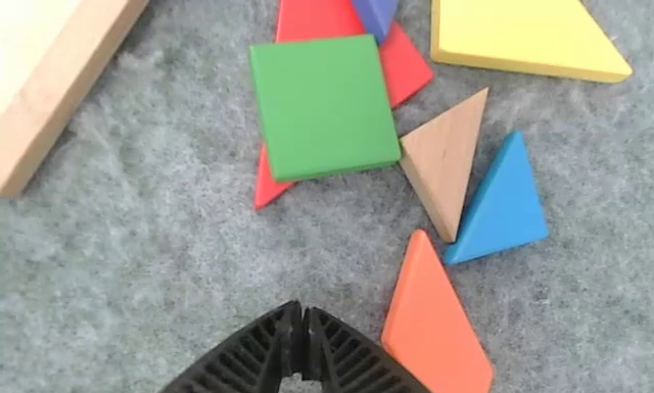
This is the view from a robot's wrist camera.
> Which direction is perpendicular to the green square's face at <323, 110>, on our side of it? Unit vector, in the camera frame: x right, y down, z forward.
(0.20, -0.16, -0.97)
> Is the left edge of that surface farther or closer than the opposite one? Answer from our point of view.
Closer
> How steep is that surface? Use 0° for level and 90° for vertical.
1 degree
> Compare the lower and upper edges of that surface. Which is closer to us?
Lower
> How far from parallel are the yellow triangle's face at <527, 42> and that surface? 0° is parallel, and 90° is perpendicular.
2 degrees
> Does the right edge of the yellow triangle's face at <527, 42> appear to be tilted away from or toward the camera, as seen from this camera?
Away
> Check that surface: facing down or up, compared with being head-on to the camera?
Up
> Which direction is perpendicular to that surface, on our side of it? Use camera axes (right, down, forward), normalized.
(0.17, -0.14, -0.98)
